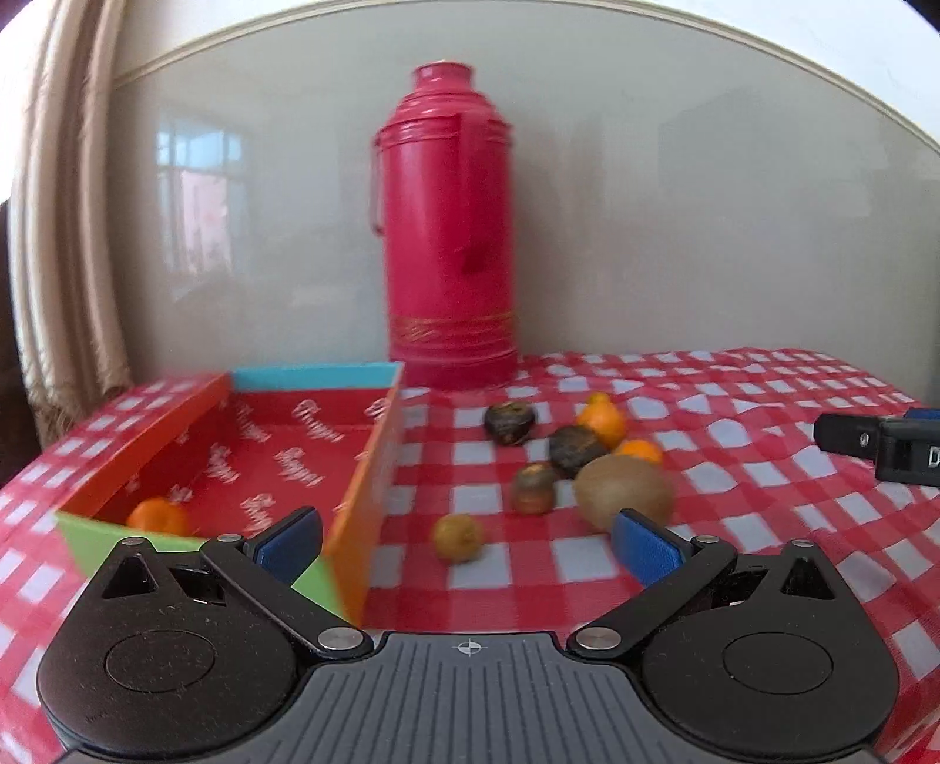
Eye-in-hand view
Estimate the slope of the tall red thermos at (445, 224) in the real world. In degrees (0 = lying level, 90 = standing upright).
89 degrees
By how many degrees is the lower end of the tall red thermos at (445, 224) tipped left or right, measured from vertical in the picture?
right by 3 degrees
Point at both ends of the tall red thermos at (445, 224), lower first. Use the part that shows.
(454, 390) and (437, 61)
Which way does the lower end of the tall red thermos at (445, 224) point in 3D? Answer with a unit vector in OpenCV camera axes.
[0.04, 0.94, 0.35]
